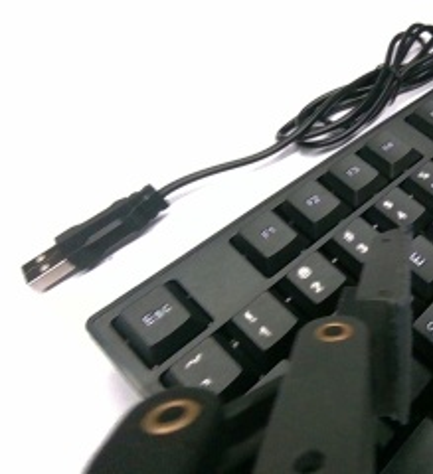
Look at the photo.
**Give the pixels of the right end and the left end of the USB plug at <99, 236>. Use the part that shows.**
<161, 196> and <27, 282>

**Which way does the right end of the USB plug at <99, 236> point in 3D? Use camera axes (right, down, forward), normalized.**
x=0.77, y=-0.63, z=0.10

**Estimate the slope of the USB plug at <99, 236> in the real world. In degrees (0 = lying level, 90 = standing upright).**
6 deg

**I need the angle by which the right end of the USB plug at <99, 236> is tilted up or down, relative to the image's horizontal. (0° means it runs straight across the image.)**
up by 33 deg

